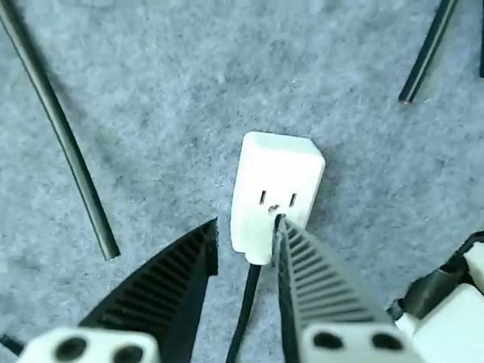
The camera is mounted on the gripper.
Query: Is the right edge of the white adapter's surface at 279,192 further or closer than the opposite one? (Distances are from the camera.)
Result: further
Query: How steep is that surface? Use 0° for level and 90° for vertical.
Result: 0°
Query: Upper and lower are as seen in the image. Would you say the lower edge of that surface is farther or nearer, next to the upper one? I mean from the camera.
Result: farther
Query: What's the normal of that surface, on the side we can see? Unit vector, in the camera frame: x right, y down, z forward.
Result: x=0.07, y=0.45, z=-0.89
